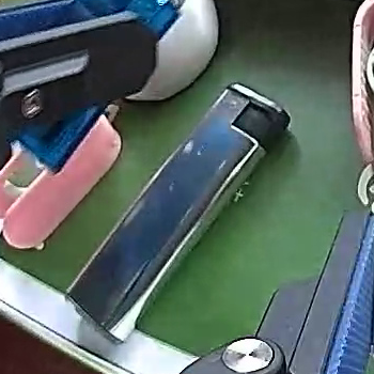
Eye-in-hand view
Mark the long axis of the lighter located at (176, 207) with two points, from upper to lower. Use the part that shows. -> (266, 94) and (90, 321)
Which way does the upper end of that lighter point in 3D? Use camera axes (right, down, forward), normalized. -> [0.63, -0.77, 0.11]
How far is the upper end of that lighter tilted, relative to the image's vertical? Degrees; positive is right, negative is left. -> 38
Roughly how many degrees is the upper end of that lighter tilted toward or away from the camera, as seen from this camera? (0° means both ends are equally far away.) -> 4° away.
